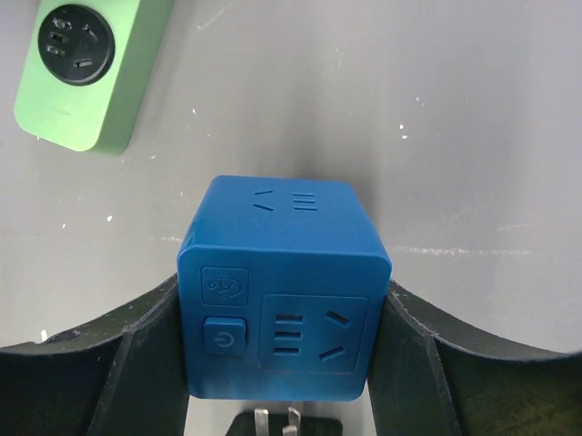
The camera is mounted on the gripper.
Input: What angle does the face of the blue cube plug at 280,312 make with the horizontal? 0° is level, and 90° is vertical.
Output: 23 degrees.
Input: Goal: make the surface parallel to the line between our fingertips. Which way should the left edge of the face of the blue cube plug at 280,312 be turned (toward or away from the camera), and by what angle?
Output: Turn it 1 degree away from the camera.
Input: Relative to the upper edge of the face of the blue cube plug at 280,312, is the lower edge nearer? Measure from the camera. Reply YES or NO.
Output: NO
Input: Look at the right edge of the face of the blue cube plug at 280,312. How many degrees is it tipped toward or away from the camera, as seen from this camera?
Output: 0 degrees.
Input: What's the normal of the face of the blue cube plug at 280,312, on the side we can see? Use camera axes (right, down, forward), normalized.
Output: x=0.02, y=0.39, z=-0.92
